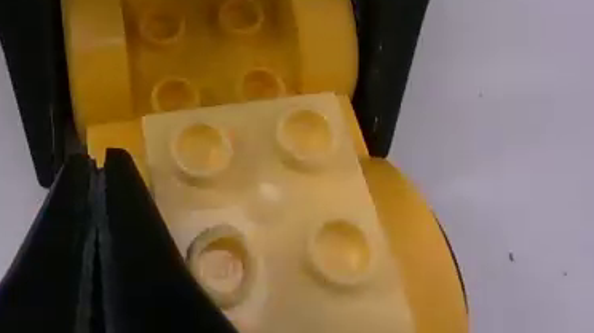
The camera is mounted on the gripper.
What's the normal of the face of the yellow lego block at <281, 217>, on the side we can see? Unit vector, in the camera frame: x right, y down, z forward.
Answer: [0.25, -0.29, -0.92]
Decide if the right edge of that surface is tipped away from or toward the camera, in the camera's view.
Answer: Away.
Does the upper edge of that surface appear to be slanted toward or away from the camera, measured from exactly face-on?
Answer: Away.
